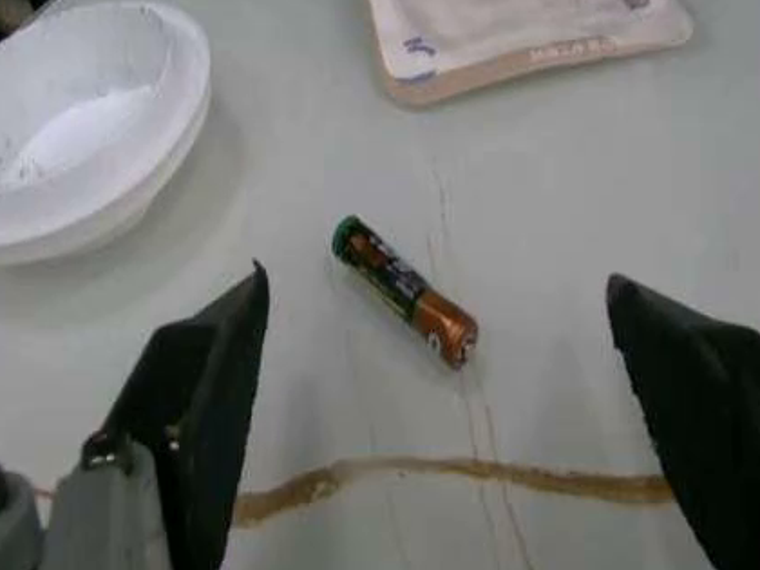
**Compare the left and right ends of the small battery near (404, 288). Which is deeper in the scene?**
left

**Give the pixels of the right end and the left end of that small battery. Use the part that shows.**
(471, 352) and (337, 224)

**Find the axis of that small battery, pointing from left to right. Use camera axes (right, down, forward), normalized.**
x=0.68, y=0.50, z=-0.54

